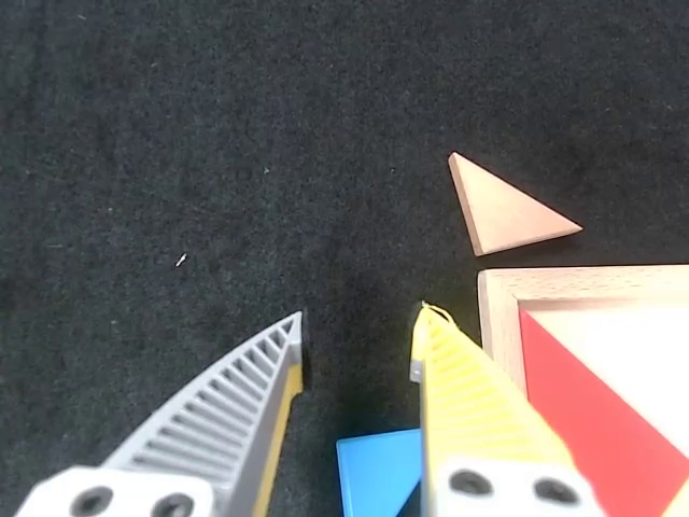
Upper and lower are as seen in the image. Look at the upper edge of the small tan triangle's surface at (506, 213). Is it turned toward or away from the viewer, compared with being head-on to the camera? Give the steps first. Normal (right, down, forward): [0.05, -0.17, -0.98]
Result: away
